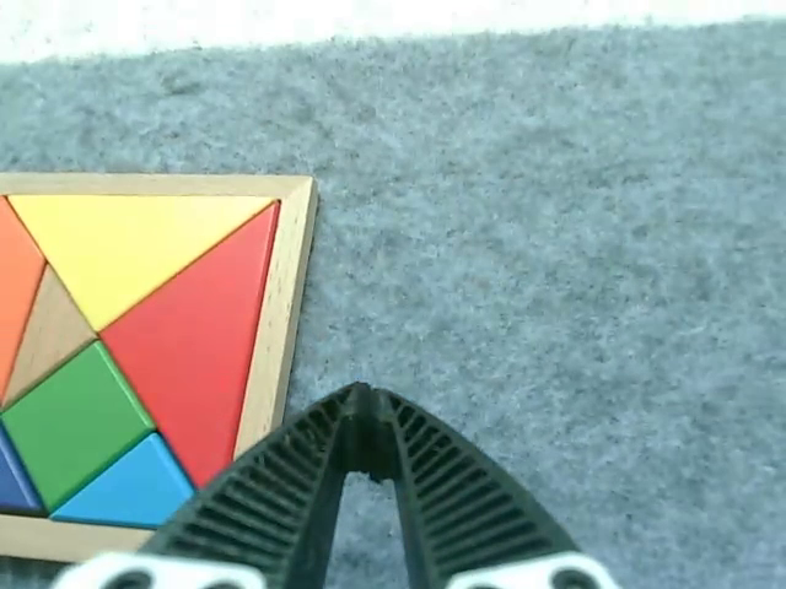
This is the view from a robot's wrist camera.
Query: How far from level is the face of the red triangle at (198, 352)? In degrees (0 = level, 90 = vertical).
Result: 1°
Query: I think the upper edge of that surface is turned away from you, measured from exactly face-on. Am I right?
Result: yep
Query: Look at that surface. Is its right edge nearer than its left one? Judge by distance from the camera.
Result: yep
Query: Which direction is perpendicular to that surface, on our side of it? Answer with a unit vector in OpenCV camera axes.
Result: [-0.11, -0.37, -0.92]
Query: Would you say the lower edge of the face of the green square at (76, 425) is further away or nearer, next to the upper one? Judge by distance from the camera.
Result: nearer
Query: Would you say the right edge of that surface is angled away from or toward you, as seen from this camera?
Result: toward
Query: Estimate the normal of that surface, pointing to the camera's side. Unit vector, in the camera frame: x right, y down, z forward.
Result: [-0.14, -0.37, -0.92]
